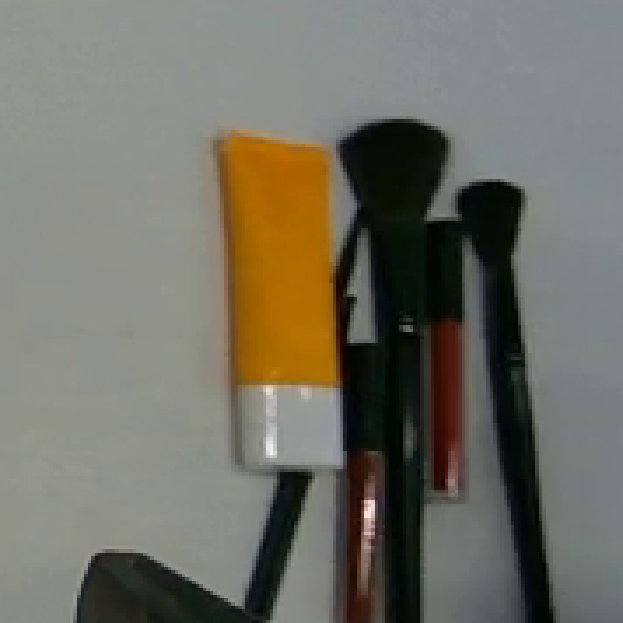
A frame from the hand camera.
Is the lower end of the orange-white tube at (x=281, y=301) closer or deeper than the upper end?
Closer
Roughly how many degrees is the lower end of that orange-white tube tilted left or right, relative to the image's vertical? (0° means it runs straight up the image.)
Right by 3 degrees
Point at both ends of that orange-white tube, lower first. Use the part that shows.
(x=290, y=472) and (x=271, y=128)
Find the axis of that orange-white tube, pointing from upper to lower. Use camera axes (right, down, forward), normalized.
(0.07, 0.95, -0.30)
